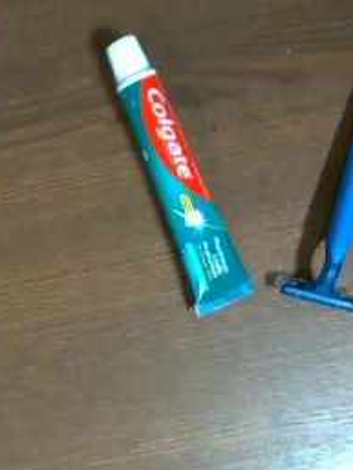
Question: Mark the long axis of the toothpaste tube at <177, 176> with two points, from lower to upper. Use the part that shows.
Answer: <229, 304> and <120, 39>

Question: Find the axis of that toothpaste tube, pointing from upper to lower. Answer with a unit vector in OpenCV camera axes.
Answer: (0.39, 0.92, 0.09)

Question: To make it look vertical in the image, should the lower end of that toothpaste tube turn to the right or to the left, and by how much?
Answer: Turn it to the left by 22 degrees

